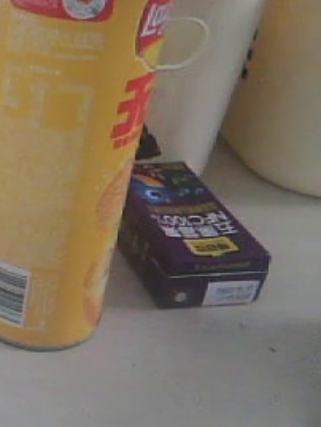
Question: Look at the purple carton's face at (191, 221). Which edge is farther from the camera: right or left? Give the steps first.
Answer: Normal (right, down, forward): x=0.20, y=-0.81, z=-0.55
Result: the right edge

